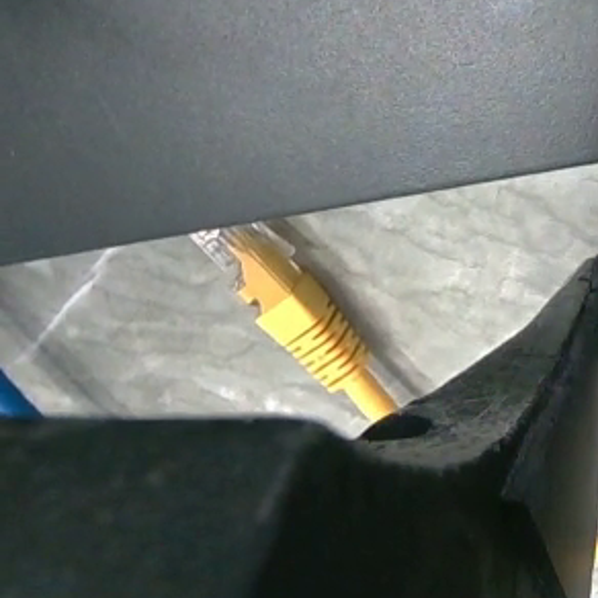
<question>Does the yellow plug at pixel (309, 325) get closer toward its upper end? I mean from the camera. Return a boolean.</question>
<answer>true</answer>
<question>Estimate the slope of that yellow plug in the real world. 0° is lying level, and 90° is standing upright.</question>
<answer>5 degrees</answer>
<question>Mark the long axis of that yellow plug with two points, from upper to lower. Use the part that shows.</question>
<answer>(229, 230) and (387, 416)</answer>
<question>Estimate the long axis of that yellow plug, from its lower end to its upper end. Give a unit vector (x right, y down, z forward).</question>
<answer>[-0.59, -0.75, -0.31]</answer>
